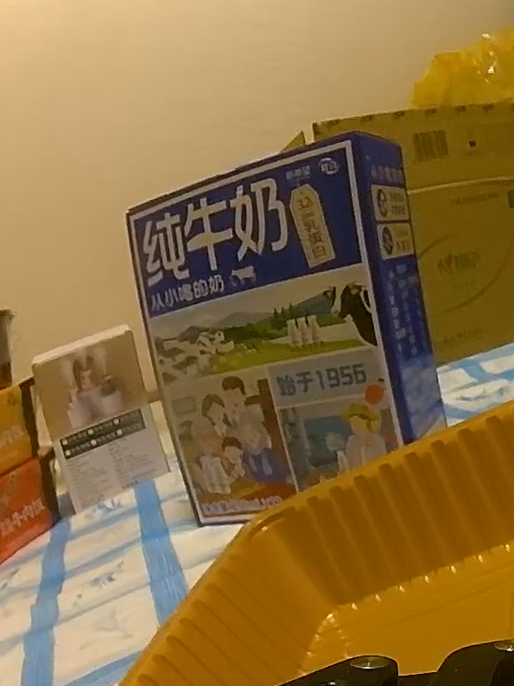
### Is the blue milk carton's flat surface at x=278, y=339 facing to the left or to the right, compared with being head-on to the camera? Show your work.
Normal (right, down, forward): (-0.52, 0.18, -0.84)
Result: to the left

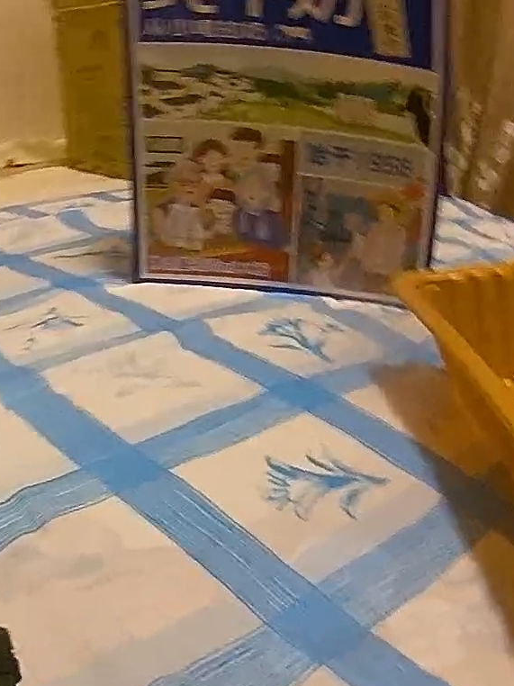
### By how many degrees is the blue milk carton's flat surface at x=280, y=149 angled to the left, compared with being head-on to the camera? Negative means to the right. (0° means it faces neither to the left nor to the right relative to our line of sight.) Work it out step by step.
Normal (right, down, forward): (0.03, 0.37, -0.93)
Result: -4

